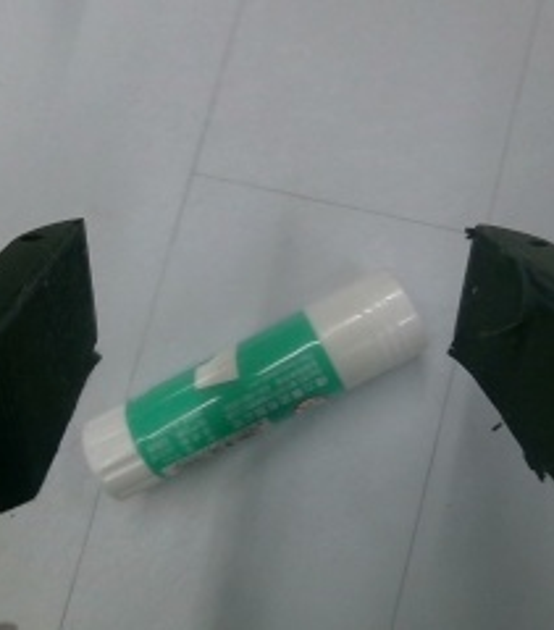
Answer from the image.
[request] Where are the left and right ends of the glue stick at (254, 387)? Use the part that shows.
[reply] (91, 466) and (414, 308)
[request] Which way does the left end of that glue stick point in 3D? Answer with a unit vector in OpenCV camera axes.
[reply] x=-0.90, y=0.44, z=-0.01
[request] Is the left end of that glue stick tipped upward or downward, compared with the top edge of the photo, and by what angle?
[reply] down by 26 deg
